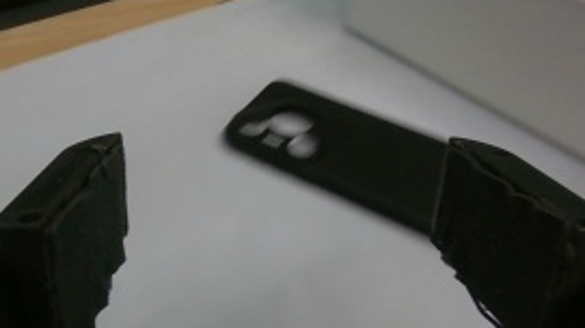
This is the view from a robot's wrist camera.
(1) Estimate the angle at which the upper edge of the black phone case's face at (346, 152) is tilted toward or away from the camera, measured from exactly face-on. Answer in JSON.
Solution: {"direction": "away", "degrees": 46}
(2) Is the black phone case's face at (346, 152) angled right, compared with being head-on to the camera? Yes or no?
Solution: yes
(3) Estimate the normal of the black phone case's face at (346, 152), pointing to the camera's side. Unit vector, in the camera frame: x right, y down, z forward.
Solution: x=0.12, y=-0.69, z=-0.71
